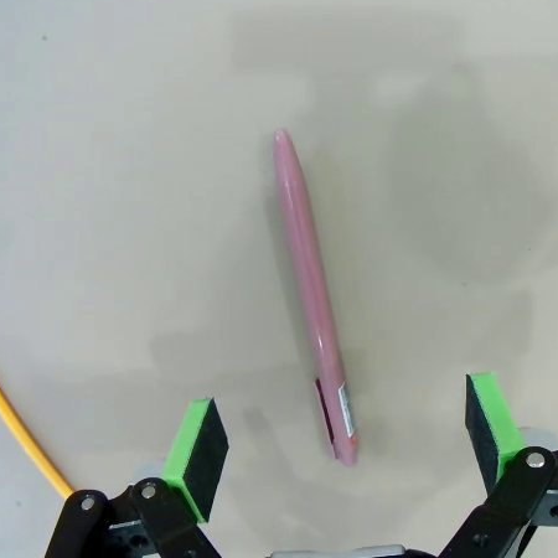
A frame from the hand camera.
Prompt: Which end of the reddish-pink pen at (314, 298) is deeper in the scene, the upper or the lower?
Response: lower

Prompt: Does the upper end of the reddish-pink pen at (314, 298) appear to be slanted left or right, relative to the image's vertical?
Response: left

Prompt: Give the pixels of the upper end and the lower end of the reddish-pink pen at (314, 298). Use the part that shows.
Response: (281, 130) and (348, 465)

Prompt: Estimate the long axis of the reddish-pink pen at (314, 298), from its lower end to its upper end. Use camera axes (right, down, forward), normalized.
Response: (-0.20, -0.93, -0.31)

